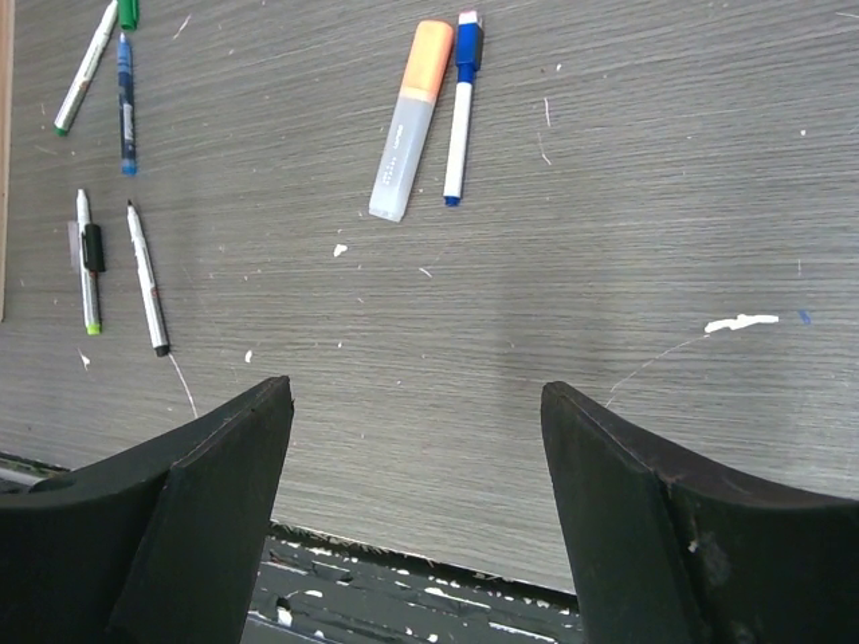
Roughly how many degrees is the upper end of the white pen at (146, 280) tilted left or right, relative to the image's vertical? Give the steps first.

Ends: upper (130, 200); lower (163, 356)
Result: left by 12°

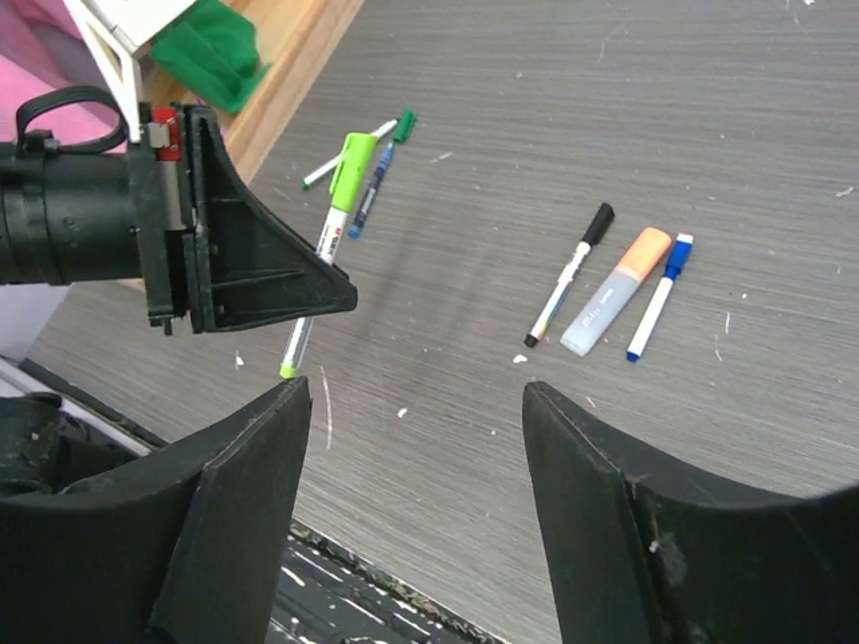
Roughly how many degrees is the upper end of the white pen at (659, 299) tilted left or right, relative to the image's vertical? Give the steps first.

Ends: upper (689, 234); lower (630, 361)
Result: right by 25°

